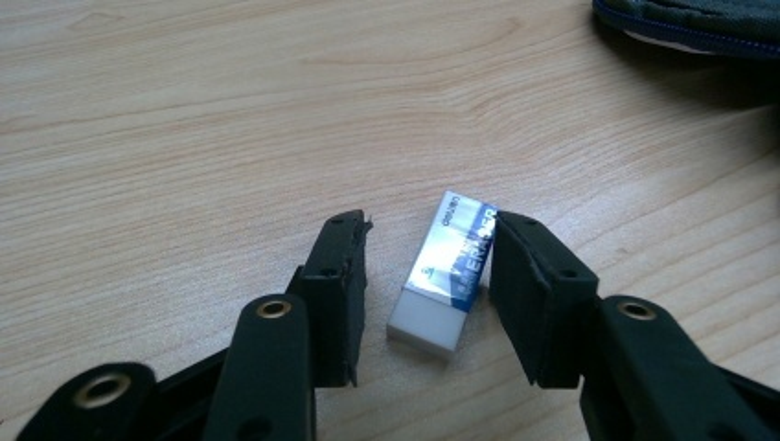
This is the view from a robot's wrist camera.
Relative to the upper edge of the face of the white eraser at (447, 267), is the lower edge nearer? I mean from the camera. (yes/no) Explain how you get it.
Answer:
Normal (right, down, forward): (0.06, -0.51, -0.86)
Result: yes
